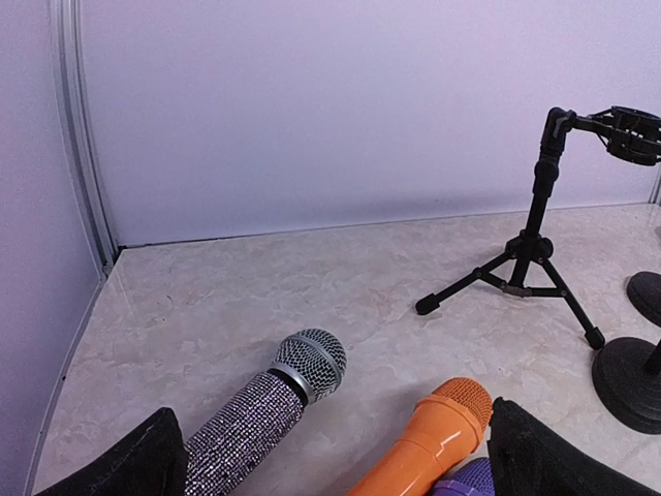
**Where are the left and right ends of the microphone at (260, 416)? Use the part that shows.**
(180, 490) and (337, 339)

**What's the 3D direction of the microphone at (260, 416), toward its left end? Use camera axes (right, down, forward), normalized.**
(-0.58, 0.45, -0.68)

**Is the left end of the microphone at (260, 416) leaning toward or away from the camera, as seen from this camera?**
Toward.

